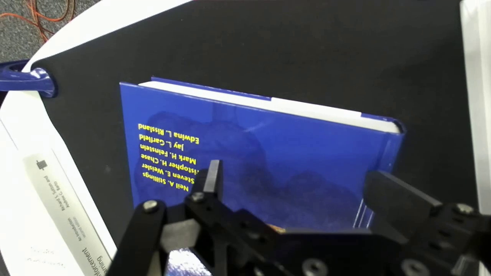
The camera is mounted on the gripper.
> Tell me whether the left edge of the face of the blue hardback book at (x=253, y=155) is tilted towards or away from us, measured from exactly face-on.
away
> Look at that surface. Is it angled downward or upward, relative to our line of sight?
down
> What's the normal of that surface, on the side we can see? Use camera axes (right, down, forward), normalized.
x=-0.36, y=0.37, z=-0.86
